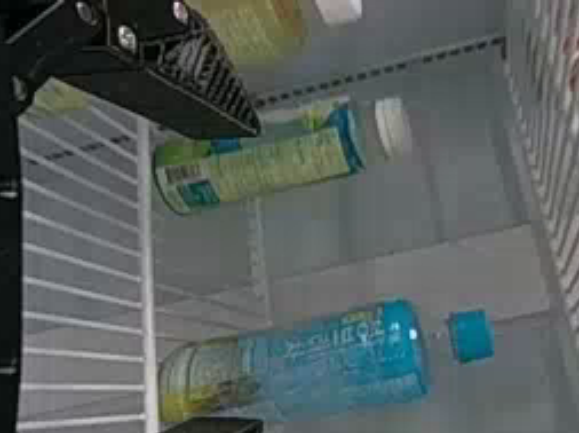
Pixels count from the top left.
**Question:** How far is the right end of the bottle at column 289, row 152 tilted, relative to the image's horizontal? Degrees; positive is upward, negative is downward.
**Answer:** 15

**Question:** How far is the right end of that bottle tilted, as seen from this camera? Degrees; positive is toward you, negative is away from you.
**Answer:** 17

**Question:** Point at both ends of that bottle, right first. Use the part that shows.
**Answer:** column 408, row 120 and column 158, row 188

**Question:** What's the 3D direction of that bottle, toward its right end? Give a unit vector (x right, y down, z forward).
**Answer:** x=0.91, y=-0.26, z=-0.31

